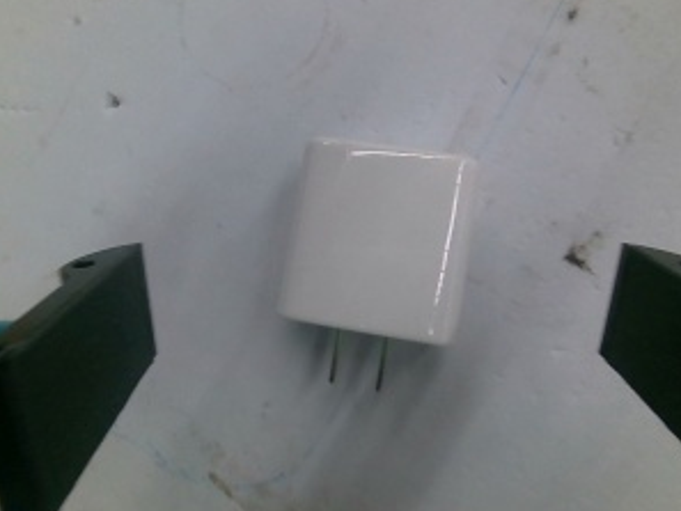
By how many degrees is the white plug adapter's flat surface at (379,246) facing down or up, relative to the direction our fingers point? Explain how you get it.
Normal (right, down, forward): x=-0.12, y=-0.11, z=-0.99
Fingers: x=-0.01, y=-0.29, z=0.96
Result: Up by 23 degrees

